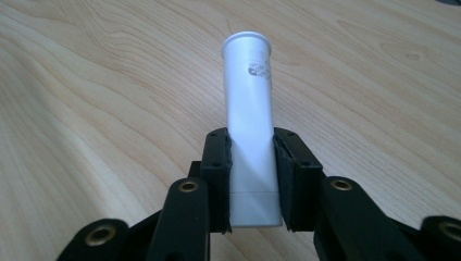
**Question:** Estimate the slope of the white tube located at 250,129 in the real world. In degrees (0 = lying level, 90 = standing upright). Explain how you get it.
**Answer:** Ends: lower 255,226; upper 245,31
Axis, upper to lower (right, down, forward): x=0.02, y=0.95, z=-0.31
Up: x=-0.05, y=-0.47, z=-0.88
Result: 10 deg

